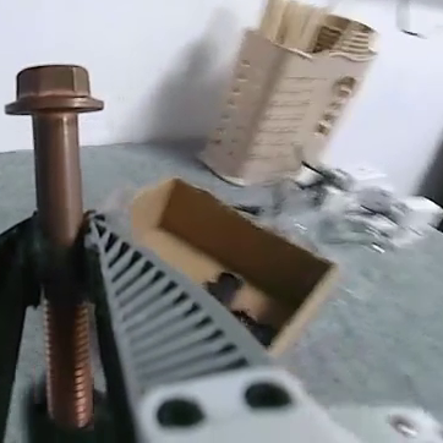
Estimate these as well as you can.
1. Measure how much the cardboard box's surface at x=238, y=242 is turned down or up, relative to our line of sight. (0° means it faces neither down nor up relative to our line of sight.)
Down by 18 deg
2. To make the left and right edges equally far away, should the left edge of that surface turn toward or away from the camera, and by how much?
Turn it toward the camera by 25 deg
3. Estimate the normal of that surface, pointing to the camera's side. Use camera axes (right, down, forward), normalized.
x=-0.42, y=0.26, z=-0.87
